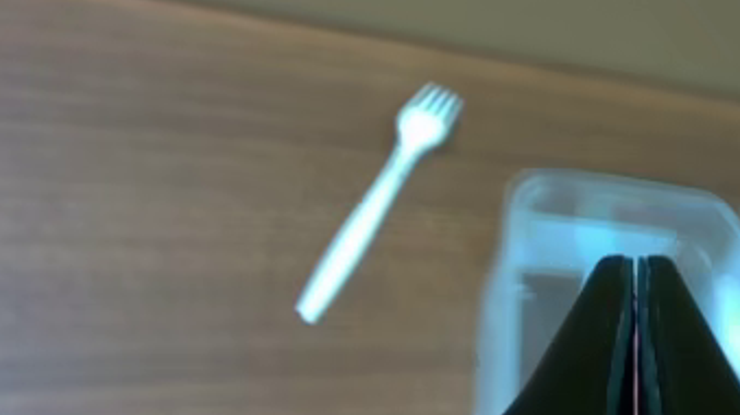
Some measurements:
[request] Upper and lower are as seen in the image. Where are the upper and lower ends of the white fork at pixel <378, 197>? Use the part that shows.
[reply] <445, 88> and <303, 320>
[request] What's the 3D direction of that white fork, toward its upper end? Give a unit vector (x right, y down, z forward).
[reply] [0.44, -0.77, 0.45]
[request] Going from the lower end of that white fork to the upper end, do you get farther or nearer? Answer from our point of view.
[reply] farther
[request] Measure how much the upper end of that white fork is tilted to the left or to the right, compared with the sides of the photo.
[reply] right by 32 deg
